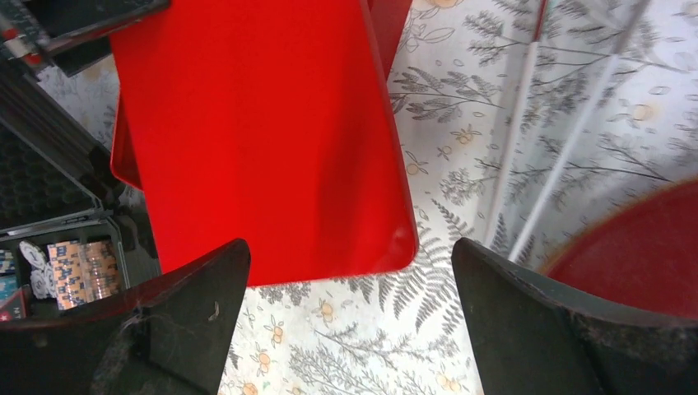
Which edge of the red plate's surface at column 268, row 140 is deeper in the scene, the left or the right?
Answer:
The left edge
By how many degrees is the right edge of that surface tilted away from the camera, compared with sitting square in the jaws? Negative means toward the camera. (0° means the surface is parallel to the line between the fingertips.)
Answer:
-23
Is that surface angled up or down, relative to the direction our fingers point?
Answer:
Up
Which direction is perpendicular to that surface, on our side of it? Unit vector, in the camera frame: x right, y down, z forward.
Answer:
[-0.41, 0.16, -0.90]
